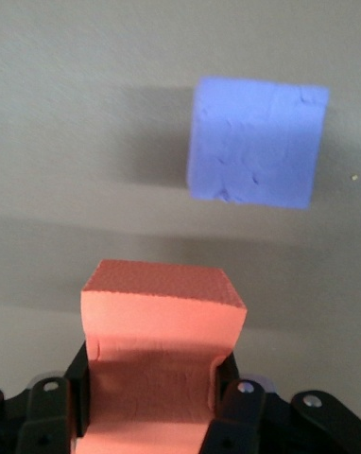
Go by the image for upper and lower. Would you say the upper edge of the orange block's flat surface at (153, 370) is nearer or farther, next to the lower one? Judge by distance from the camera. Nearer
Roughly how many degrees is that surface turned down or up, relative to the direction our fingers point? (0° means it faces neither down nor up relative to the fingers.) 5° down
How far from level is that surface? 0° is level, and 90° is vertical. 6°
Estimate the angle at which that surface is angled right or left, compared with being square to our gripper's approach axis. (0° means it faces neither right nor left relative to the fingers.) 1° right
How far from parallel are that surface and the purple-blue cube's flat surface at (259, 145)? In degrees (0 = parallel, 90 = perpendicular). 5°
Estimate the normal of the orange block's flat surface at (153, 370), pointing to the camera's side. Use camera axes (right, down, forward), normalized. (0.02, 0.16, -0.99)
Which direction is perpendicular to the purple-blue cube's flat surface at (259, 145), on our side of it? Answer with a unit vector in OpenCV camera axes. (0.04, 0.24, -0.97)
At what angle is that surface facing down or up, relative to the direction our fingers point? 10° down
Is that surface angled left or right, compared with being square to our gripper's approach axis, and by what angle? 2° right
